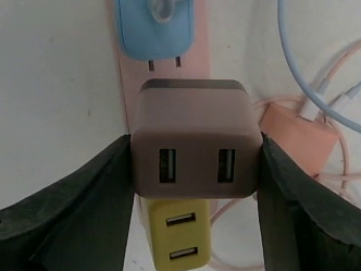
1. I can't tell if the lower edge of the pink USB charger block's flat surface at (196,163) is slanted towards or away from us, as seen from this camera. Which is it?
Away from us.
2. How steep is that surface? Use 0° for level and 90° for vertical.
13°.
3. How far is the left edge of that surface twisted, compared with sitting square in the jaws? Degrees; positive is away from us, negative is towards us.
-3
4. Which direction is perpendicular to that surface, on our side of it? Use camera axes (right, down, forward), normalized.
x=-0.02, y=0.45, z=-0.89
